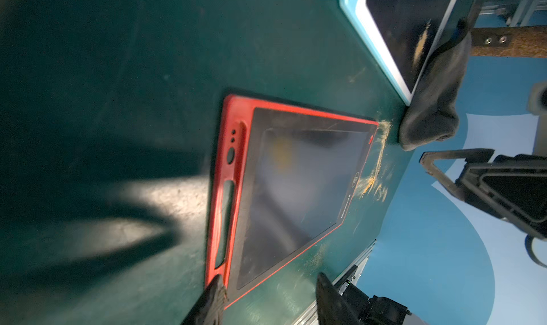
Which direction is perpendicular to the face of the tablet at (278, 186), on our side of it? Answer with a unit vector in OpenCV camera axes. [0.68, 0.38, -0.62]
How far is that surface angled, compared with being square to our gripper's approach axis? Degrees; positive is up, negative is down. -5
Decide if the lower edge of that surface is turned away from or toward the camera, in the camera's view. Away
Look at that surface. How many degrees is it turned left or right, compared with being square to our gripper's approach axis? Right by 42 deg
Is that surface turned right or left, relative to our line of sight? Right
